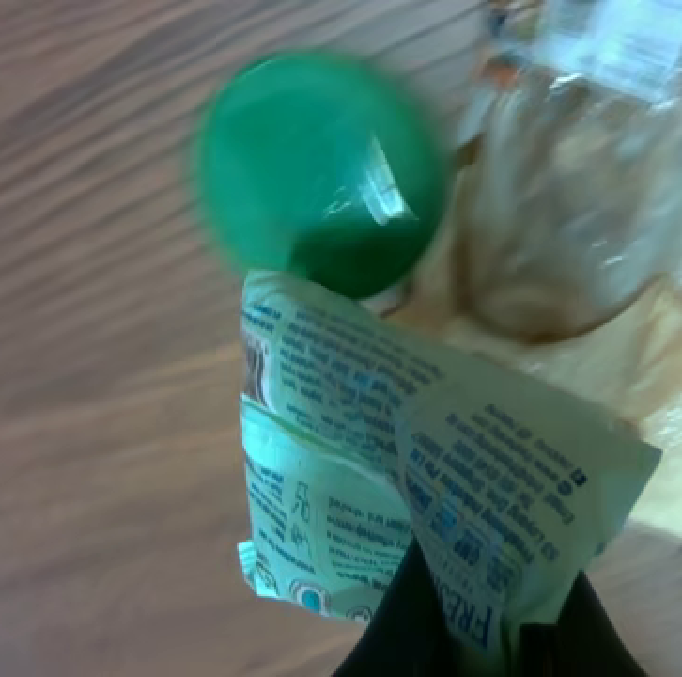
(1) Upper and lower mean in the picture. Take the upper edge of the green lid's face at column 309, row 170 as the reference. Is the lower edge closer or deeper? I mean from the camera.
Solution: Deeper.
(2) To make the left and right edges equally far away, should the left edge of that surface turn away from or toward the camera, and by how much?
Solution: Turn it 12 deg toward the camera.
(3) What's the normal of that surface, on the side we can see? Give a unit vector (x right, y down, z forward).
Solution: (-0.16, 0.44, -0.88)
